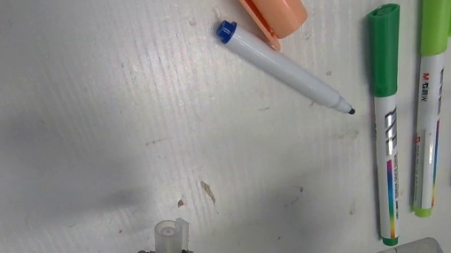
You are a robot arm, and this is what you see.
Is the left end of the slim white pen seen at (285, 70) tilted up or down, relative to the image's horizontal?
Up.
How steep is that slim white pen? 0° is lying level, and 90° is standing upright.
1°.
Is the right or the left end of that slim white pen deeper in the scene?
Right.
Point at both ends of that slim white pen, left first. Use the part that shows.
(218, 28) and (353, 113)
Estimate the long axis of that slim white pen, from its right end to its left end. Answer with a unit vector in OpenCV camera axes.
[-0.81, -0.41, -0.43]
